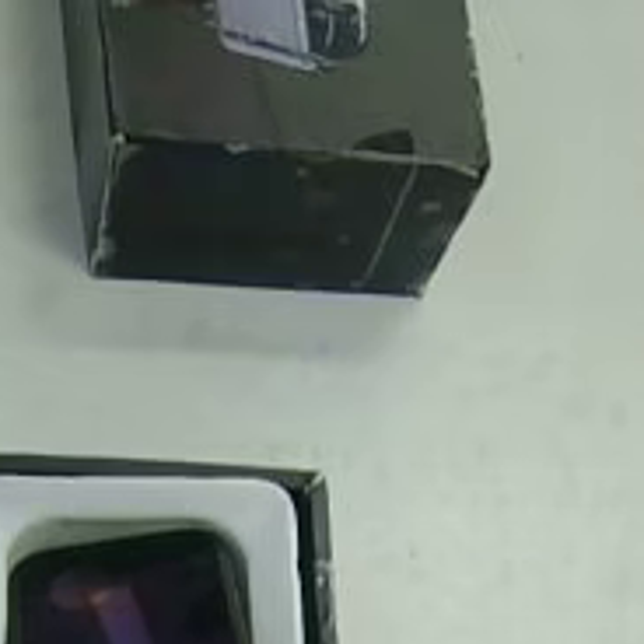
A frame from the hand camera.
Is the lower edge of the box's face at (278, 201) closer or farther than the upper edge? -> farther
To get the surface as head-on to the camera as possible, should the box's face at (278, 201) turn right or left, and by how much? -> turn it 7 degrees left
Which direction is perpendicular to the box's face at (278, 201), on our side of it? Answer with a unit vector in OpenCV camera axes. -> [0.09, 0.80, -0.60]
